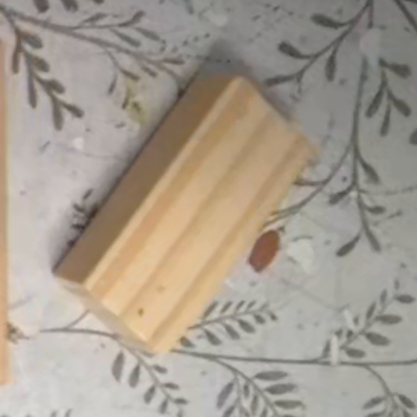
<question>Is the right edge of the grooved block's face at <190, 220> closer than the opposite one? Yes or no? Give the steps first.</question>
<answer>Normal (right, down, forward): x=0.61, y=0.11, z=-0.78
Result: no</answer>
